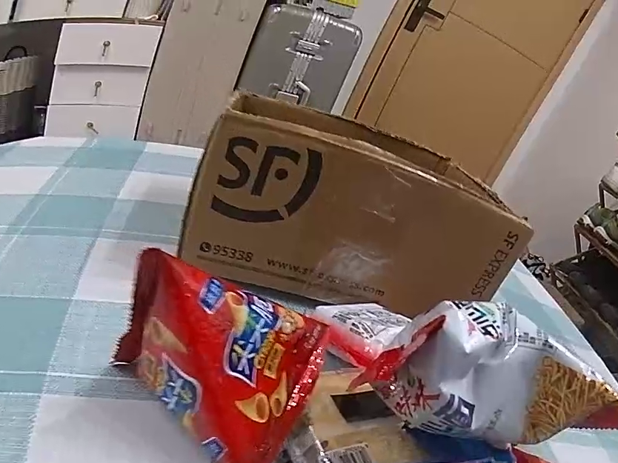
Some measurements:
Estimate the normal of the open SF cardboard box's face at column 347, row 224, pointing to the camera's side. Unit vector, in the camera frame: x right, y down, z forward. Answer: (0.08, 0.36, -0.93)
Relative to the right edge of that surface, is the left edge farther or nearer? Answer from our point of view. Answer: Nearer.
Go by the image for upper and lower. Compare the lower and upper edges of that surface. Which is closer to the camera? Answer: Upper.
